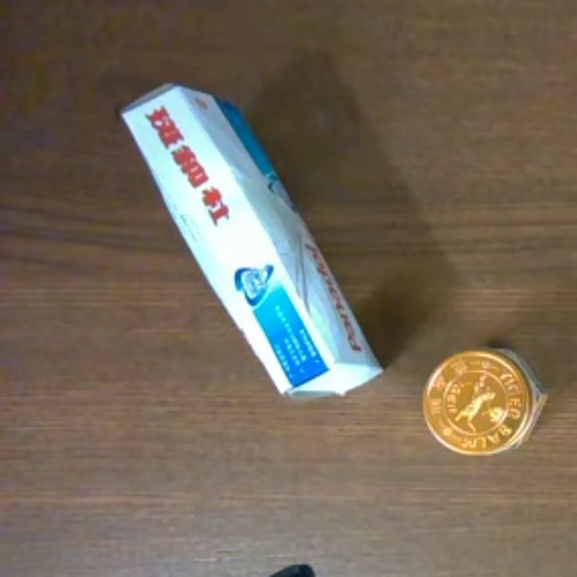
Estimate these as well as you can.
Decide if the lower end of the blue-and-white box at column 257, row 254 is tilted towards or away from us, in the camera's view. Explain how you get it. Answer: Ends: lower column 332, row 397; upper column 169, row 85
Axis, upper to lower (right, down, forward): (0.38, 0.86, -0.33)
Result: towards
